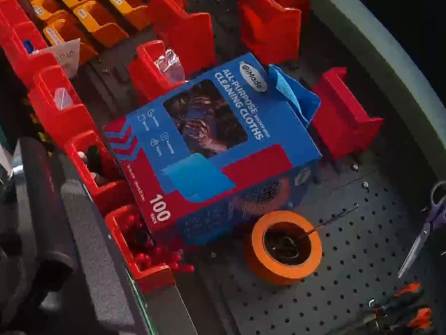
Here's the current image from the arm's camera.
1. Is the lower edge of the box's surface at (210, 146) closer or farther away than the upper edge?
Closer.
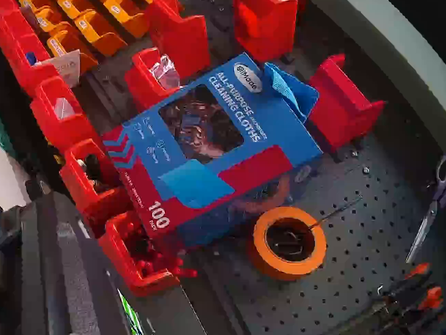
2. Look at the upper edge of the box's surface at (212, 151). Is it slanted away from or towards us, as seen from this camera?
Away from us.
